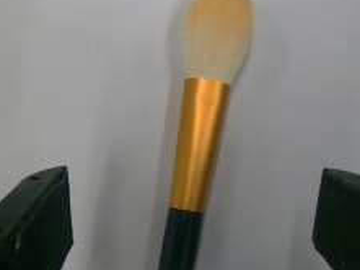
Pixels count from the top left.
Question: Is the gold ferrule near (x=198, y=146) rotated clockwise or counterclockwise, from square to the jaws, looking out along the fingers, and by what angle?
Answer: Clockwise by 10°.

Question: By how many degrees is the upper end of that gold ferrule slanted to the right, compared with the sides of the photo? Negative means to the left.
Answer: 10

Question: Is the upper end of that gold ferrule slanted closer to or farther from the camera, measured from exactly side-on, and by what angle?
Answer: Farther from the camera by 4°.

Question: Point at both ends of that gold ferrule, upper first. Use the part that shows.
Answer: (x=210, y=79) and (x=186, y=210)

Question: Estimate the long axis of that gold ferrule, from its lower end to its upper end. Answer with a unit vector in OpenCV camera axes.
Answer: (0.17, -0.98, 0.09)

